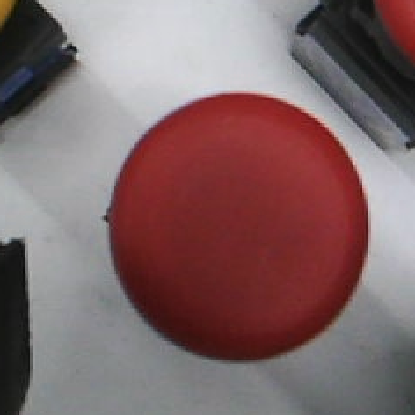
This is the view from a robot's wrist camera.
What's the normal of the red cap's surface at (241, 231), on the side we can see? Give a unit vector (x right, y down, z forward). [0.03, -0.01, -1.00]
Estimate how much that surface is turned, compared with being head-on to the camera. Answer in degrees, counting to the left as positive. -4
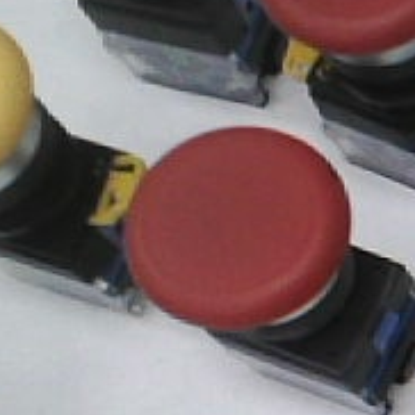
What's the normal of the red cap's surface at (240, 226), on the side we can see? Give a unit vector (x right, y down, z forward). [-0.34, -0.39, -0.86]
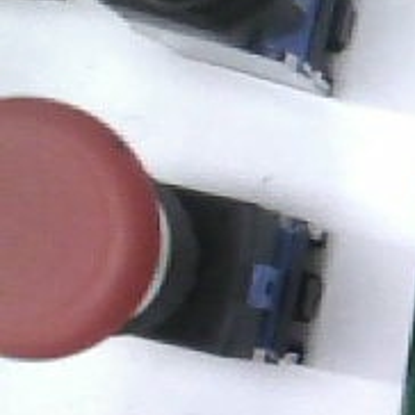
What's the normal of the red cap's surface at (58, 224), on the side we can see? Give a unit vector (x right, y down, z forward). [-0.38, -0.14, -0.92]
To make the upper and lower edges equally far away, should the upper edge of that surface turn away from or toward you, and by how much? turn it 7 deg toward me
